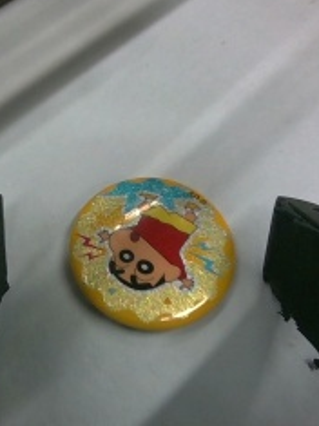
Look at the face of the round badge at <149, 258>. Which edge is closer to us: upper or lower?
The lower edge.
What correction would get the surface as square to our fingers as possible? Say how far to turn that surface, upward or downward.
Turn it downward by 44°.
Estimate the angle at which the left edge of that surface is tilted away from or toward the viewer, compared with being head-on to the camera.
Toward the viewer by 6°.
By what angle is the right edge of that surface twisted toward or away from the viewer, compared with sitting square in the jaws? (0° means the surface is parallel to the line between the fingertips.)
Toward the viewer by 1°.
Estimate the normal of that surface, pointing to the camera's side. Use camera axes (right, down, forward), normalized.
x=0.11, y=-0.44, z=-0.89
